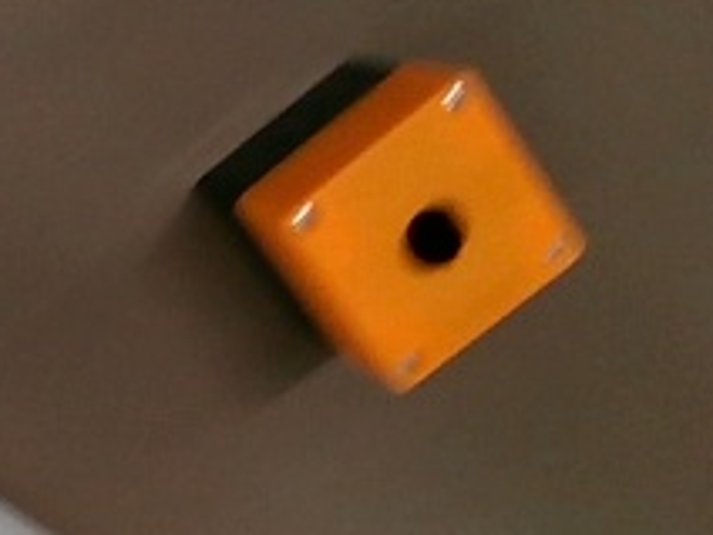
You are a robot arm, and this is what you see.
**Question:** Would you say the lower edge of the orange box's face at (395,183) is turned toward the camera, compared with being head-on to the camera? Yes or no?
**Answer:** no

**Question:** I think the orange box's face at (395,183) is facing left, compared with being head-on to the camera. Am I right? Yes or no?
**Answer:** no

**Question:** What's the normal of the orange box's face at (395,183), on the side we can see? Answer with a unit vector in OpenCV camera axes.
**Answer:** (0.50, 0.24, -0.83)

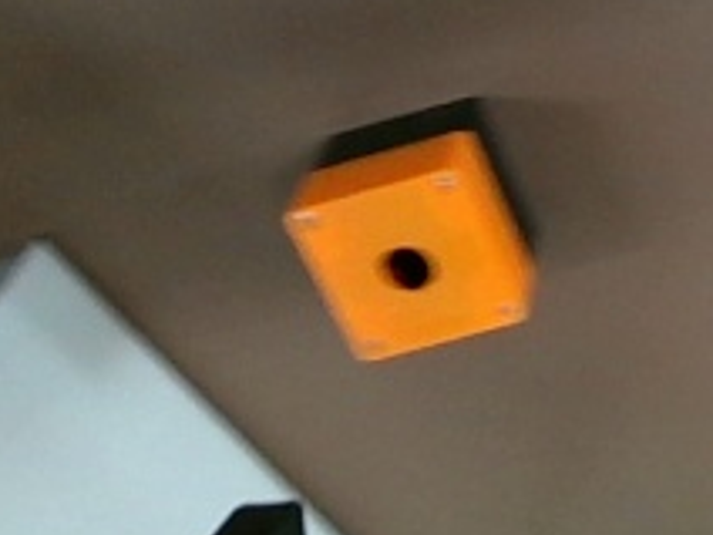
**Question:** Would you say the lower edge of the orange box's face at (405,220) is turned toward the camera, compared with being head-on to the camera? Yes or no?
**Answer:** no

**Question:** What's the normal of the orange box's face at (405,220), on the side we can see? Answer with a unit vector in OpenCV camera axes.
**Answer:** (-0.22, 0.56, -0.80)

